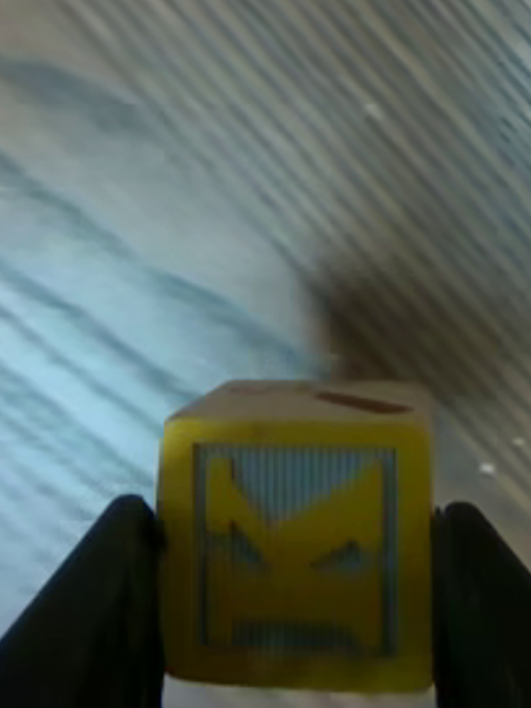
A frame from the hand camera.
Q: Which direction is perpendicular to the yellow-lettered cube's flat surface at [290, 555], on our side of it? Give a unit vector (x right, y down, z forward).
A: x=-0.17, y=0.03, z=-0.99
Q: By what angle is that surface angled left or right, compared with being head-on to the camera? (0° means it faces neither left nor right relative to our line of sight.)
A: Left by 8 degrees
